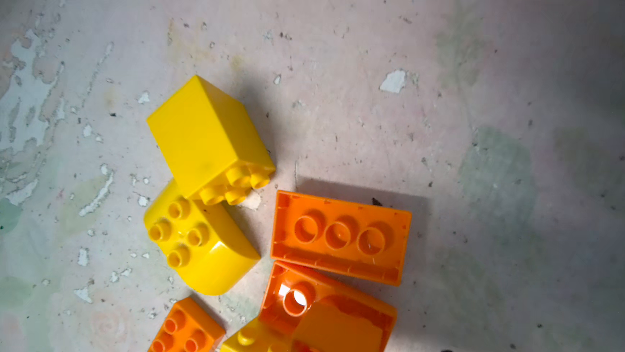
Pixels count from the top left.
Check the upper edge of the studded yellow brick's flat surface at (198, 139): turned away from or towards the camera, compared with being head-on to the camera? Away.
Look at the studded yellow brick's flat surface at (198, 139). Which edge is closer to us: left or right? Right.
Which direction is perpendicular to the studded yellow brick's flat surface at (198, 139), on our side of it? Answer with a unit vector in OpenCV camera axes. x=-0.33, y=-0.09, z=-0.94
